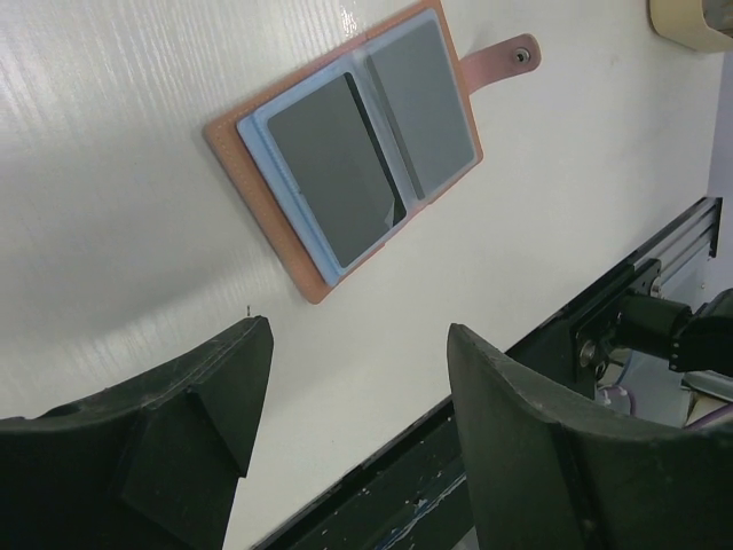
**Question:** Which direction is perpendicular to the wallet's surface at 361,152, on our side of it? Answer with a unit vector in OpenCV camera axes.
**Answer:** (0.61, 0.19, -0.77)

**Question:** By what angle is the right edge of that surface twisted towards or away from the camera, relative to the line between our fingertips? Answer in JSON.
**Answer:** {"direction": "away", "degrees": 39}

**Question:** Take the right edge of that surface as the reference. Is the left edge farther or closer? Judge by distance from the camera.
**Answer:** Closer.

